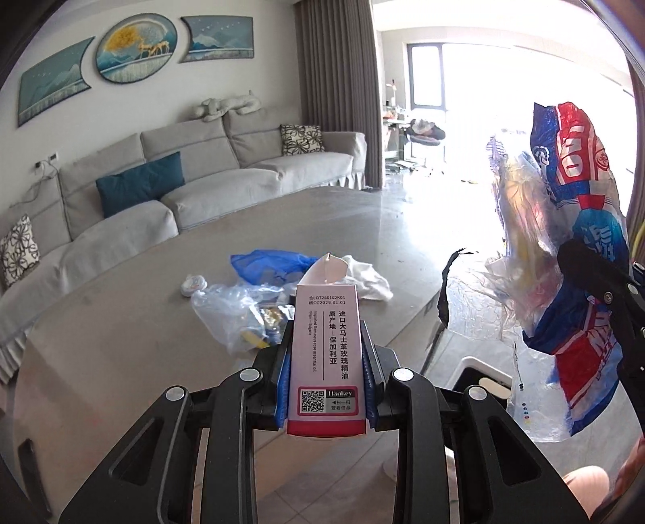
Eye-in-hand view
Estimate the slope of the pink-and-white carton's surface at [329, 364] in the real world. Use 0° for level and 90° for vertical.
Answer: 15°
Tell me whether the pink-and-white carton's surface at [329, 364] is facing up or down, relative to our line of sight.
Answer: up
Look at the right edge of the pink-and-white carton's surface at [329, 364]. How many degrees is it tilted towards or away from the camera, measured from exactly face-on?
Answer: 1° towards the camera
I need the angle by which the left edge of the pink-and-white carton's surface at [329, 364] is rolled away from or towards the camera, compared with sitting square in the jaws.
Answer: 2° away from the camera
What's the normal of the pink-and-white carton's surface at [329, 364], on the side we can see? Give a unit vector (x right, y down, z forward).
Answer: [-0.03, -0.68, -0.73]
